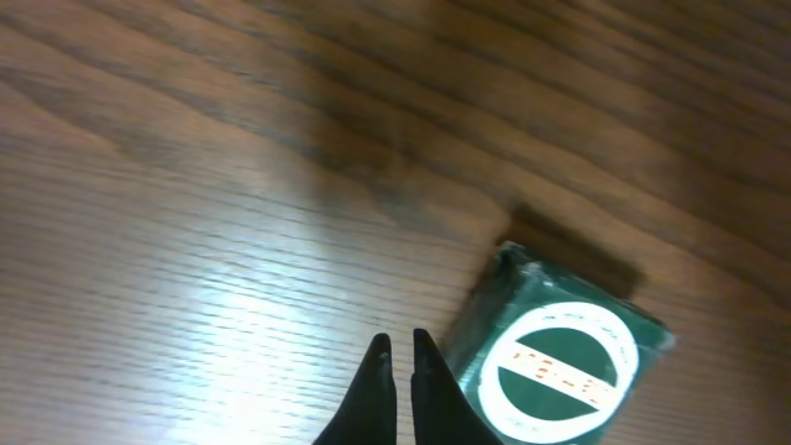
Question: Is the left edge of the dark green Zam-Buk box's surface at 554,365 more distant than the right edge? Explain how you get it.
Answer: Normal (right, down, forward): x=0.11, y=0.20, z=-0.97
Result: no

